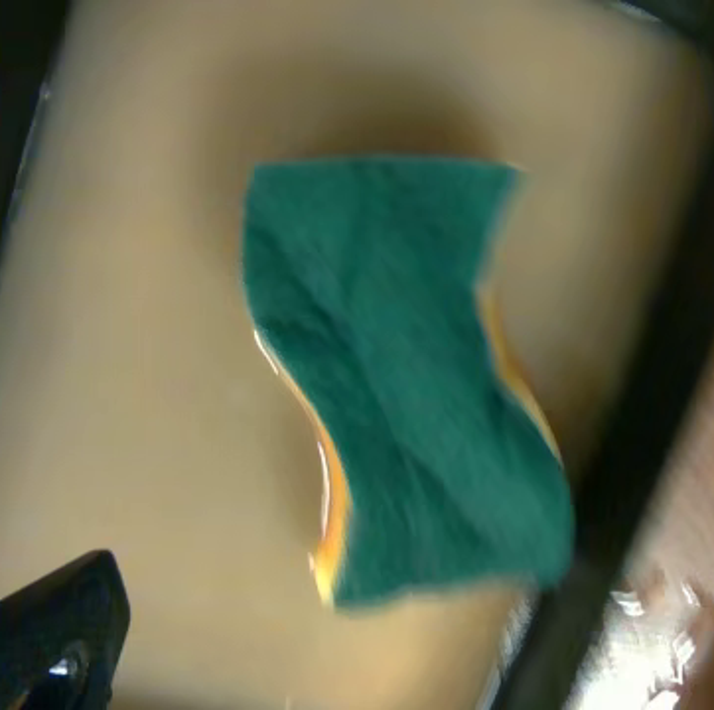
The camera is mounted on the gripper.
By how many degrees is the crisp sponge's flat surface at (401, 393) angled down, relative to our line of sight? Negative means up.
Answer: 12
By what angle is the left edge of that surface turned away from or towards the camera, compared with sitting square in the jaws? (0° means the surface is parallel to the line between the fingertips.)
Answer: towards by 9°
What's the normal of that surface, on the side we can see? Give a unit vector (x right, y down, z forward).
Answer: x=0.02, y=0.14, z=-0.99
